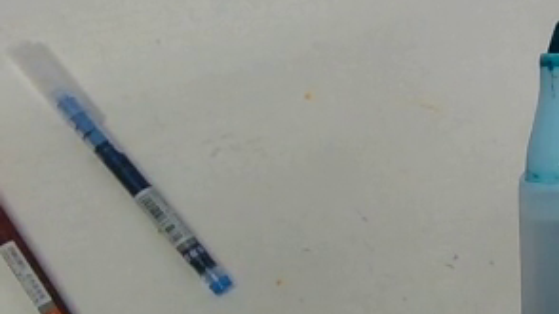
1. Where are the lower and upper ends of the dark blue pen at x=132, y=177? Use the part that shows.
x=226, y=292 and x=22, y=43
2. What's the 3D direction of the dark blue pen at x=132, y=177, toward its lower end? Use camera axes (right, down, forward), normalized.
(0.57, 0.77, -0.28)
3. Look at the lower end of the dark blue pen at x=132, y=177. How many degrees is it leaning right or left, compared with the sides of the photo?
39 degrees right
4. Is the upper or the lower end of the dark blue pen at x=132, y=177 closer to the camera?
the lower end
